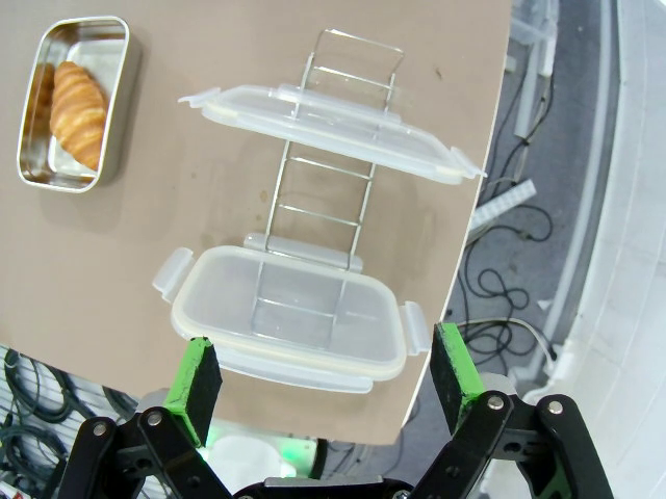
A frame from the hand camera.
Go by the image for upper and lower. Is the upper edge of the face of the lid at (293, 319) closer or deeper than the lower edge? deeper
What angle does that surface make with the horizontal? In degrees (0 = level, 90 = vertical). 77 degrees
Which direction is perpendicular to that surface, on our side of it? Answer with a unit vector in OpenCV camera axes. x=0.23, y=-0.89, z=-0.40
